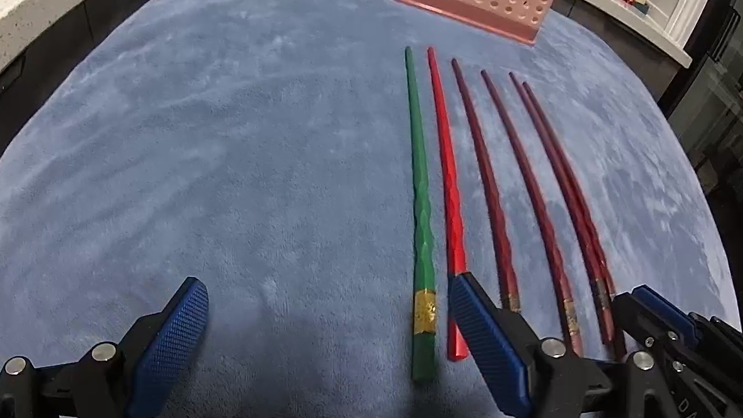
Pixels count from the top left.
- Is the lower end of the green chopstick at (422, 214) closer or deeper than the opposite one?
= closer
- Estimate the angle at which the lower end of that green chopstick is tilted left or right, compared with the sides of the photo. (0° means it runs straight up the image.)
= 3° right
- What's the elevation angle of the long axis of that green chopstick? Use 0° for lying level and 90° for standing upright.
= 0°
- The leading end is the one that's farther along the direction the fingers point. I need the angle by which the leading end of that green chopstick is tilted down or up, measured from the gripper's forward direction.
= 36° up
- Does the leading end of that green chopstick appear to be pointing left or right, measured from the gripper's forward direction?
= right
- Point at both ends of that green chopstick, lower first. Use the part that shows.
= (422, 382) and (407, 47)
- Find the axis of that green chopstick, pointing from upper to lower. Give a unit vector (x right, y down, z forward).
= (-0.04, 0.82, -0.57)
